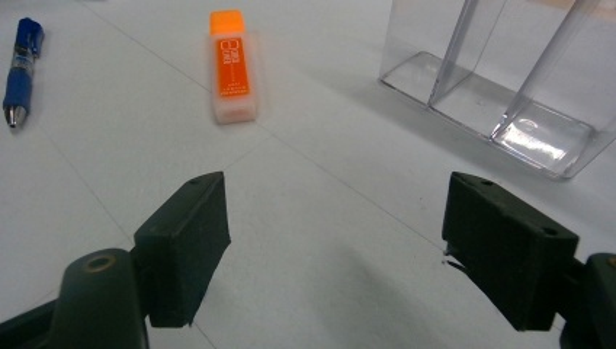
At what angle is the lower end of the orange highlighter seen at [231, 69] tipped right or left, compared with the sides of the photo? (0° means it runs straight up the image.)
right by 5 deg
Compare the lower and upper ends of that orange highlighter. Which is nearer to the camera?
lower
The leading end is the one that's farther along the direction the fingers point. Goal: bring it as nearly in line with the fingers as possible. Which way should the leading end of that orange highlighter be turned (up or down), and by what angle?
turn it down by 37 deg
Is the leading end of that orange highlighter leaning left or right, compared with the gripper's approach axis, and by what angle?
left by 14 deg
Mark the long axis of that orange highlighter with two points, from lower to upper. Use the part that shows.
[235, 122] and [226, 10]
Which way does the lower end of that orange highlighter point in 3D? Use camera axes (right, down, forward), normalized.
[0.19, 0.80, -0.57]
